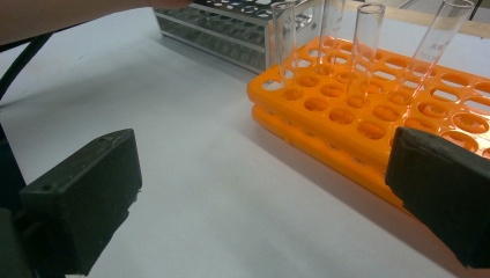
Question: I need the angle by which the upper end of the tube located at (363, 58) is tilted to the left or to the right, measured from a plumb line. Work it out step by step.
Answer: Ends: upper (372, 3); lower (354, 108)
Axis, lower to upper (right, down, forward): x=-0.20, y=-0.62, z=-0.76
Up: x=-0.09, y=-0.68, z=-0.72
Result: 4 deg left

